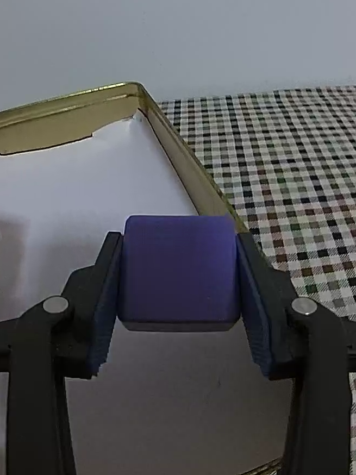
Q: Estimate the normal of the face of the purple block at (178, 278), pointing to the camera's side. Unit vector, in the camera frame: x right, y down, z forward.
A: x=0.00, y=-0.27, z=-0.96
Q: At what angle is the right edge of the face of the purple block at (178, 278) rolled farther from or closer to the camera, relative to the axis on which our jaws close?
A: 1 degree closer
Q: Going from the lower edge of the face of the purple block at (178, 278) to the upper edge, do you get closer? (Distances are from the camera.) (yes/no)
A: no
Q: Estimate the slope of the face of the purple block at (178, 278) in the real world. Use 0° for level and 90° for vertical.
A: 26 degrees
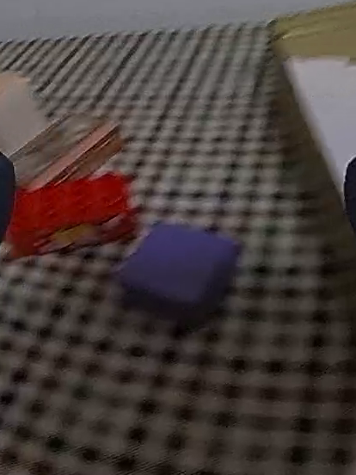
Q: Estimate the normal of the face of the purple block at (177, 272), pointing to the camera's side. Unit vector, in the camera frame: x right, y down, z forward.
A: x=-0.12, y=-0.68, z=-0.72
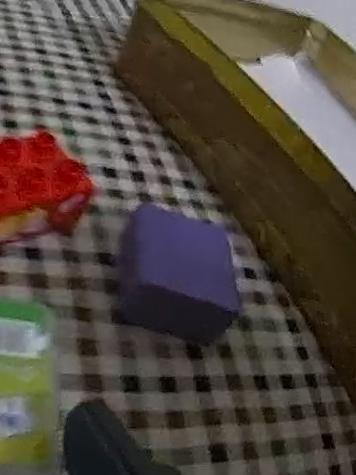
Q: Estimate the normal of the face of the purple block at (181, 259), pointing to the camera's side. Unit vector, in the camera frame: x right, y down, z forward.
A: x=0.46, y=-0.65, z=-0.61
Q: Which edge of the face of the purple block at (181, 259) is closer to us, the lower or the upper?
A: lower
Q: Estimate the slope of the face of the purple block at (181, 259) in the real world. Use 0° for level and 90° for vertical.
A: 2 degrees
